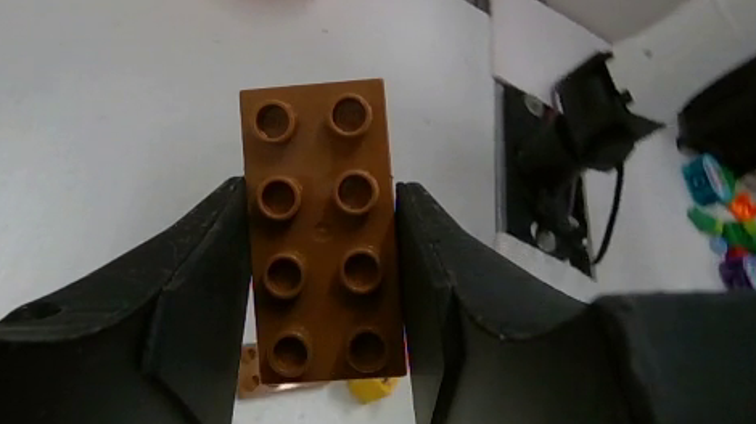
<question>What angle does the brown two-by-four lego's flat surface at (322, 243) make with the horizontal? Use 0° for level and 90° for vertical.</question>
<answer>45°.</answer>
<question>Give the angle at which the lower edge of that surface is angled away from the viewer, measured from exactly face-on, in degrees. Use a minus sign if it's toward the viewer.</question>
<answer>6</answer>
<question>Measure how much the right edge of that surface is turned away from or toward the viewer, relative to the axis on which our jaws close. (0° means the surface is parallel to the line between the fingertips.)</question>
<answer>3° toward.</answer>
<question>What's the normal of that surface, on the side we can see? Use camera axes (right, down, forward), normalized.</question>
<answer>[0.00, 0.06, -1.00]</answer>
